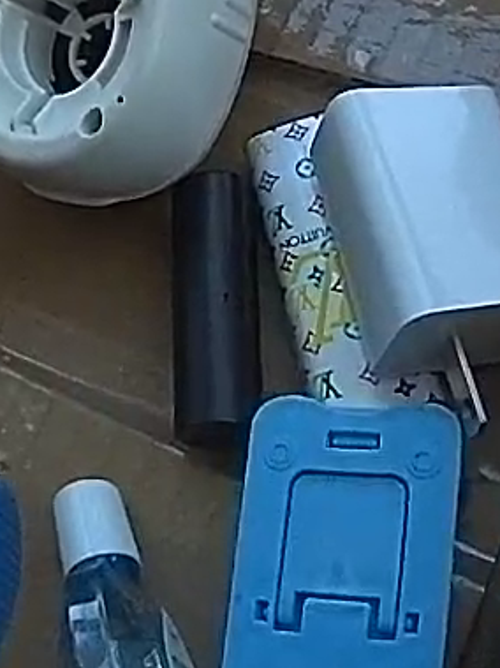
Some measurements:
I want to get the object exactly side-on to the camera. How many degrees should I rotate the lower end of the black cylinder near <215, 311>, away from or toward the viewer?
Turn it away from the viewer by 25 deg
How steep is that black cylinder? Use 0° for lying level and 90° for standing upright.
1 deg
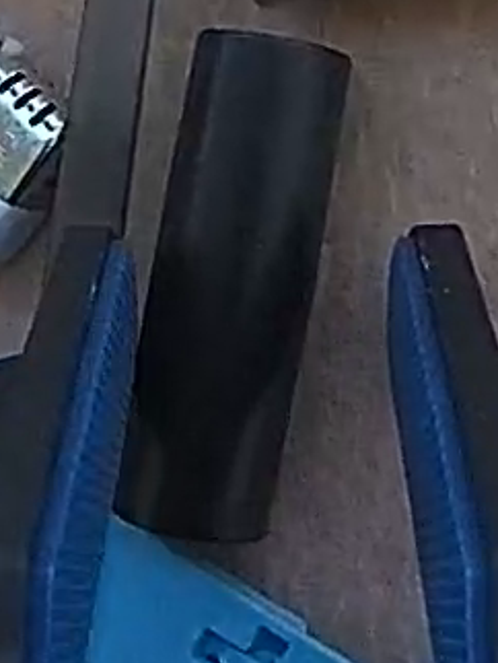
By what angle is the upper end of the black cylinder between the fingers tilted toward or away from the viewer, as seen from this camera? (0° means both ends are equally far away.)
Toward by 8 deg
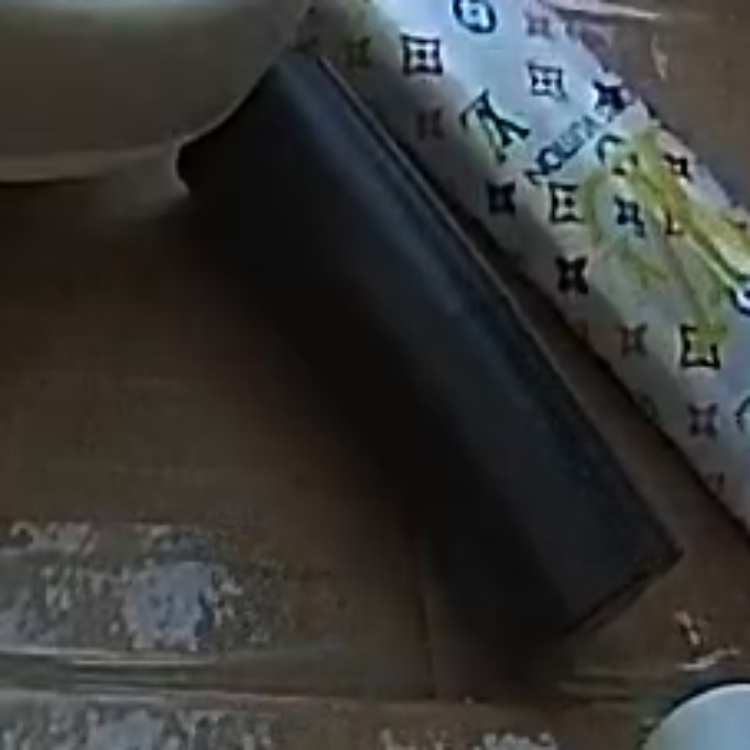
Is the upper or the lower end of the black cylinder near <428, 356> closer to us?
Lower
